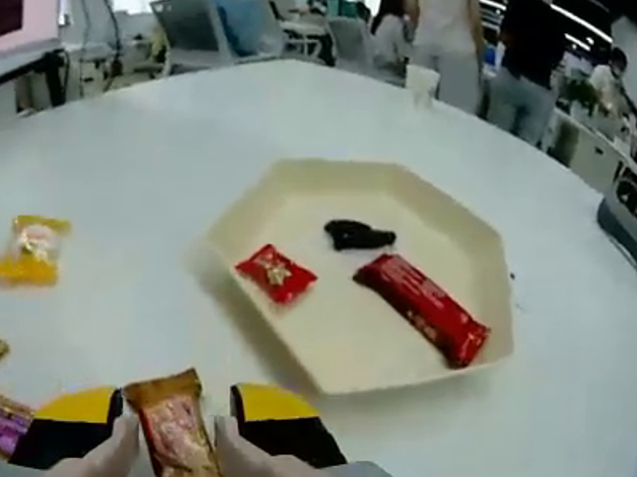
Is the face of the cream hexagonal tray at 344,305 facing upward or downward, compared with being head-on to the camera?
Up
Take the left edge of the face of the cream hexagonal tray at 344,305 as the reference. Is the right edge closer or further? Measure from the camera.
Further
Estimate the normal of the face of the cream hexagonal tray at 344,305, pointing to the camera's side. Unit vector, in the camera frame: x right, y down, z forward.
x=0.17, y=-0.76, z=-0.63
